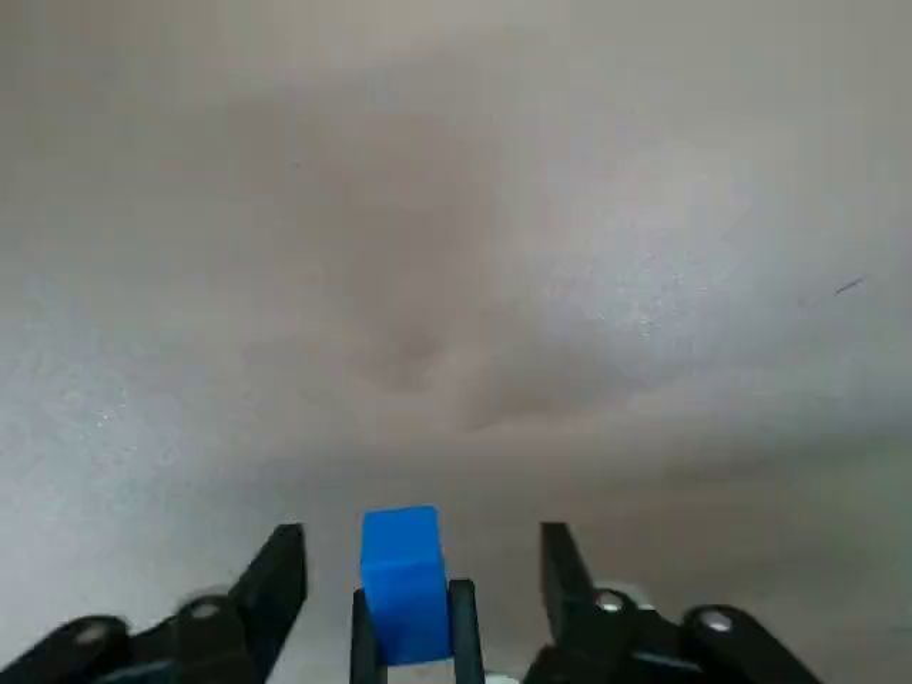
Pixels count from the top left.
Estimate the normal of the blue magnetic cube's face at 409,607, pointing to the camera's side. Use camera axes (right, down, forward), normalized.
(0.16, 0.28, -0.95)
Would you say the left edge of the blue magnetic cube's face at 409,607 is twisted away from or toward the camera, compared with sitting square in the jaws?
toward
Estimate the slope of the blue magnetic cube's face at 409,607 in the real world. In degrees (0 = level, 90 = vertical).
10 deg
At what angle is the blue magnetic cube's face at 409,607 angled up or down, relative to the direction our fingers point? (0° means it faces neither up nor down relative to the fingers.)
10 deg down
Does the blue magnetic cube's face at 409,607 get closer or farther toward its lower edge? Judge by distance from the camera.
farther
